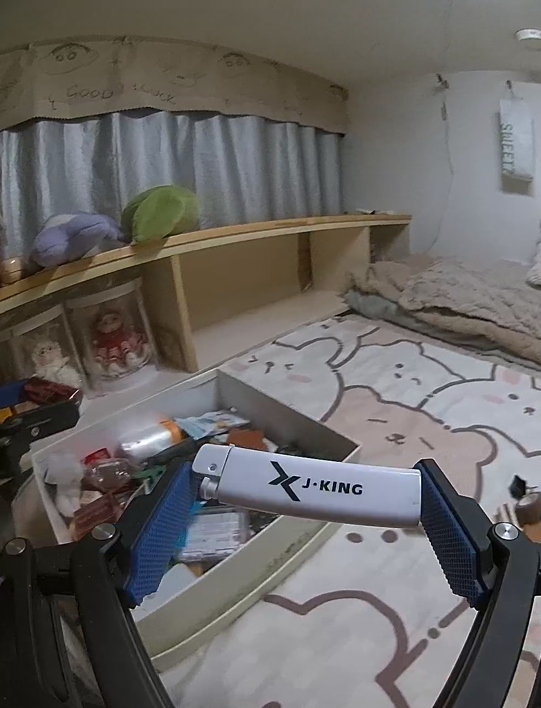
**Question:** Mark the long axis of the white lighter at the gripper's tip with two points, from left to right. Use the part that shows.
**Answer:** <192, 466> and <422, 503>

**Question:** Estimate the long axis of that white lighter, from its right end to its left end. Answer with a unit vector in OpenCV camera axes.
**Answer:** (-0.97, -0.13, 0.22)

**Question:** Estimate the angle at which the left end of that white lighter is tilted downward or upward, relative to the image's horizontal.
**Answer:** Up by 9 deg.

